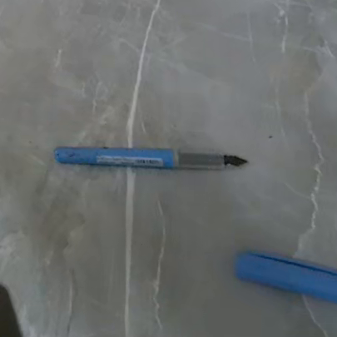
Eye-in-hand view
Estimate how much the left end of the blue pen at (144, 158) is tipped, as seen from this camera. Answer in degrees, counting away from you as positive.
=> 3
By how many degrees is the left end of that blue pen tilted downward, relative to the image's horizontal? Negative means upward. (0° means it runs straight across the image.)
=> -3
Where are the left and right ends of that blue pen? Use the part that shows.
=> (54, 154) and (245, 162)
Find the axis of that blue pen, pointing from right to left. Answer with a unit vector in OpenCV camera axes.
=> (-1.00, 0.01, 0.01)
